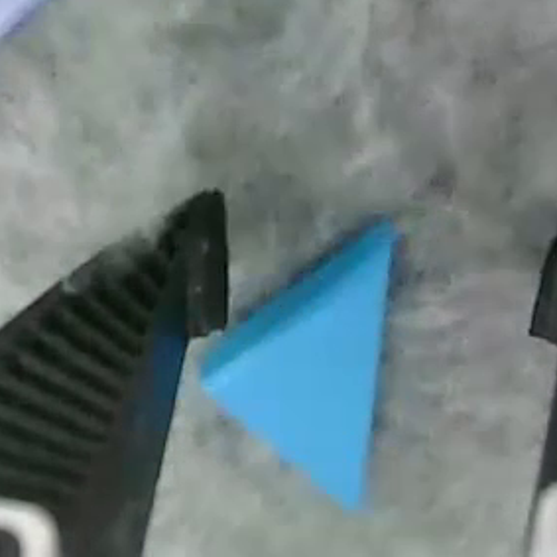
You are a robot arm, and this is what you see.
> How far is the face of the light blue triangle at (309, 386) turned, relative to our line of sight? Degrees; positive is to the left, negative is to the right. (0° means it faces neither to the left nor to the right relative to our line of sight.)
0
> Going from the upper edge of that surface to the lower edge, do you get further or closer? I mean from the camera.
further
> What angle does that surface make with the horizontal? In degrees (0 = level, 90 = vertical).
2 degrees
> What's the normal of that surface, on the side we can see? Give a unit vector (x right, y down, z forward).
[-0.03, 0.59, -0.81]
